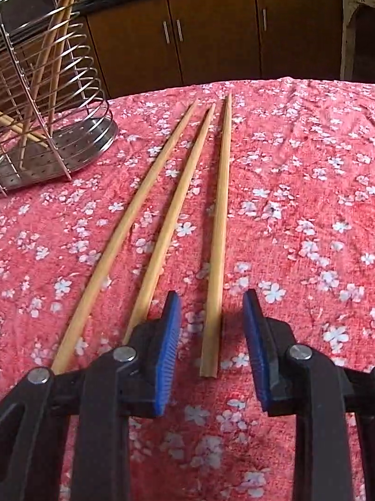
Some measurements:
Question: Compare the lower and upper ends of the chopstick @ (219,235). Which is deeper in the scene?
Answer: the upper end

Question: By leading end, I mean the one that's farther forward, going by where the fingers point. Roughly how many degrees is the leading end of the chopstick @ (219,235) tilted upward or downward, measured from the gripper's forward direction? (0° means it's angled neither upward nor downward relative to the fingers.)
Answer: 35 degrees upward

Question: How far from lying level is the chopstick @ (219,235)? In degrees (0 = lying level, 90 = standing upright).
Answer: 0 degrees

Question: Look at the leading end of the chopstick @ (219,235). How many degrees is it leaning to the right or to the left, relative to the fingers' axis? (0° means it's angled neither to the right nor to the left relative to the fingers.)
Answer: 5 degrees to the right

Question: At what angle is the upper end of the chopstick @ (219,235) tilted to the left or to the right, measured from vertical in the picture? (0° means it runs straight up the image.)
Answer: 4 degrees to the right

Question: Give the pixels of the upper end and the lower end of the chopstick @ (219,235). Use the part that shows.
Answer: (228,92) and (208,377)

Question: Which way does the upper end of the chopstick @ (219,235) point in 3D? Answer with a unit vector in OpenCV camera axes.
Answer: [0.12, -0.81, 0.58]

